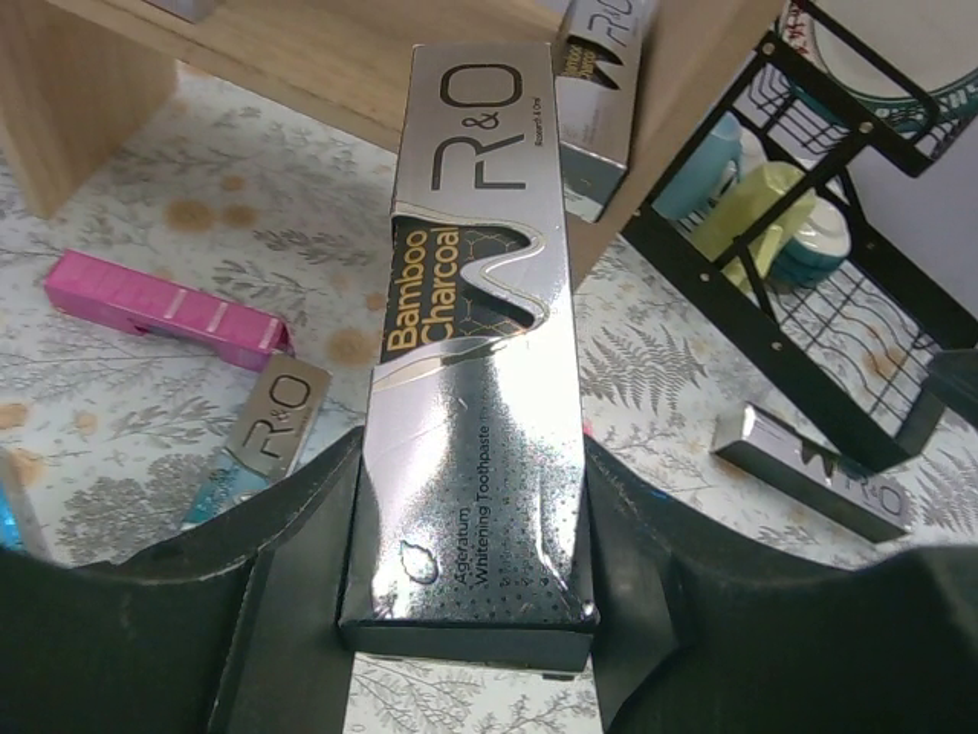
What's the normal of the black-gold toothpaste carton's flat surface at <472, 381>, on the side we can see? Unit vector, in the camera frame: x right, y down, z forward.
(-0.06, -0.53, -0.85)
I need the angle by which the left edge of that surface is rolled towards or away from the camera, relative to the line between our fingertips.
4° away from the camera
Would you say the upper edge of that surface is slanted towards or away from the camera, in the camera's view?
Away from the camera
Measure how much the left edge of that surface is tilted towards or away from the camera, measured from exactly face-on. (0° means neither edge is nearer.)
5° away from the camera
